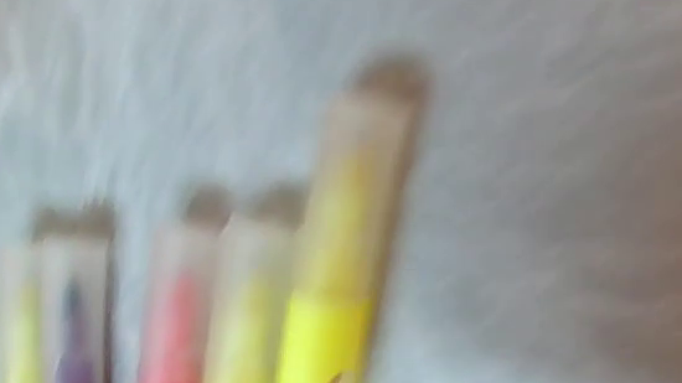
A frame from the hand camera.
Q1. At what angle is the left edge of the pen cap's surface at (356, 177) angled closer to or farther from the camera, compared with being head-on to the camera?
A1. farther from the camera by 23 deg

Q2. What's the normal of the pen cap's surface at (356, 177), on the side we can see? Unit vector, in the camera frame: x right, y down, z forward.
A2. (-0.41, -0.04, -0.91)

